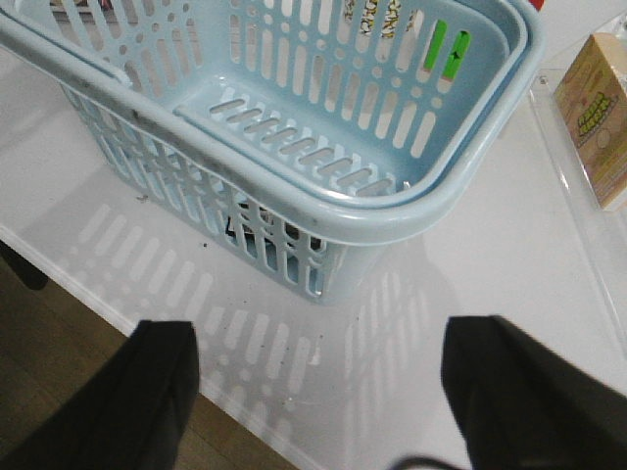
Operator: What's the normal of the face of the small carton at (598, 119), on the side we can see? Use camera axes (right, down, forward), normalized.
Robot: (-0.99, -0.03, -0.11)
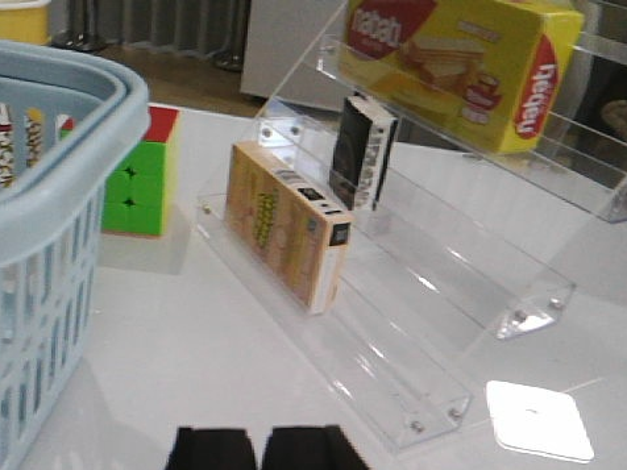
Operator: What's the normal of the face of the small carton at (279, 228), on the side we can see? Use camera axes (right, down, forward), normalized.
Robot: (-0.82, 0.09, -0.56)
